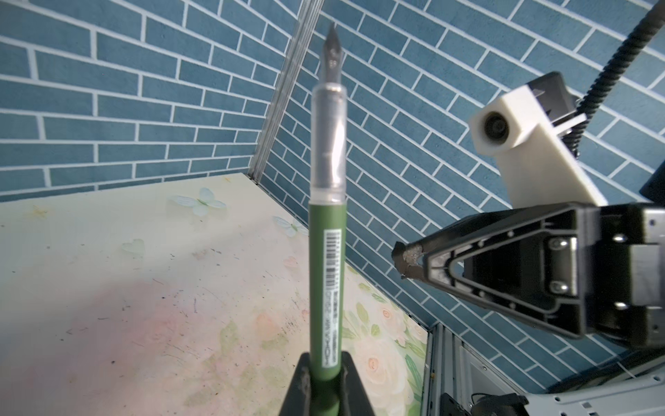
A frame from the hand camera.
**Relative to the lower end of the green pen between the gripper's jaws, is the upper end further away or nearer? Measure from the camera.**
Nearer.

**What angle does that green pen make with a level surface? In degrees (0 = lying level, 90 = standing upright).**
56°.

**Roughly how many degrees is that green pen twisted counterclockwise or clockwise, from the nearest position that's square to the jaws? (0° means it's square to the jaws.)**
1° clockwise.

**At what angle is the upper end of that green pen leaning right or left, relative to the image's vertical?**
1° right.

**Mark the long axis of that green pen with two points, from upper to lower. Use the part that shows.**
(330,25) and (324,414)

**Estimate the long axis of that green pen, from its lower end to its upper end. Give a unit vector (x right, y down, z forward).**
x=0.02, y=-0.99, z=-0.14

